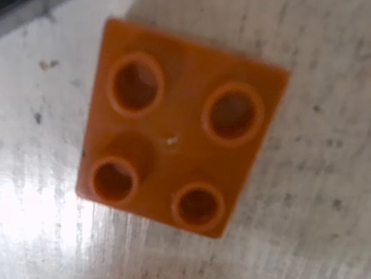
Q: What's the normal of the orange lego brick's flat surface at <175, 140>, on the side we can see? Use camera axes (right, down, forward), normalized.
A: (0.02, 0.24, -0.97)
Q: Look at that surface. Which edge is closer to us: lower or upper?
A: Upper.
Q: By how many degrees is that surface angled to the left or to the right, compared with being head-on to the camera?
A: 0°.
